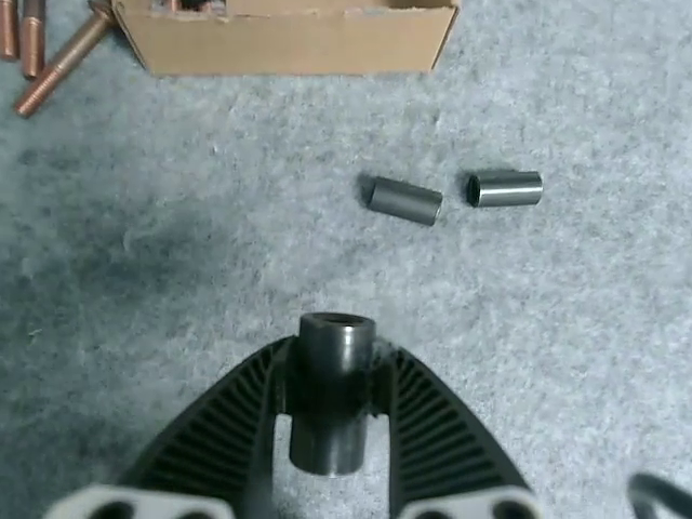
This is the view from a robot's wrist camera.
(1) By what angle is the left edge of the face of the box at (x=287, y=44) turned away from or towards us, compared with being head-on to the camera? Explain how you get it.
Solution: Normal (right, down, forward): [0.09, 0.98, -0.17]
Result: 4 degrees towards
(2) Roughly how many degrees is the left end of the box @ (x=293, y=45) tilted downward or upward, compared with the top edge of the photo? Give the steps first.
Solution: Ends: left (x=119, y=44); right (x=455, y=46)
Result: 0 degrees
